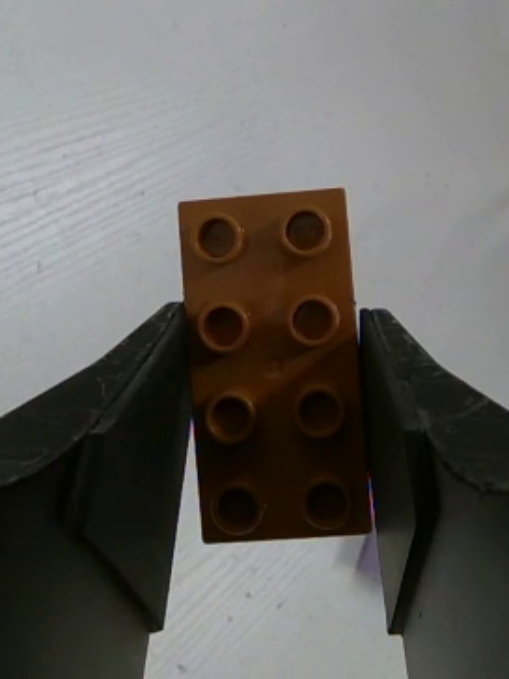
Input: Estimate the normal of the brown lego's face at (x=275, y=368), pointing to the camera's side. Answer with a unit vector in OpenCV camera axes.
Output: (-0.11, 0.07, -0.99)
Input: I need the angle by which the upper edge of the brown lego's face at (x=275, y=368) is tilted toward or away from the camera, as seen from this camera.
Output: Toward by 6°
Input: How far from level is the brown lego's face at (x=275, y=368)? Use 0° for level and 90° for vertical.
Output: 41°
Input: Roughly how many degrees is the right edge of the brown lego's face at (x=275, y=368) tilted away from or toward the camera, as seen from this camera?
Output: Toward by 5°
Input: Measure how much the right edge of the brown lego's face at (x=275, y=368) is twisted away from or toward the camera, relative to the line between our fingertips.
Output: Toward by 3°
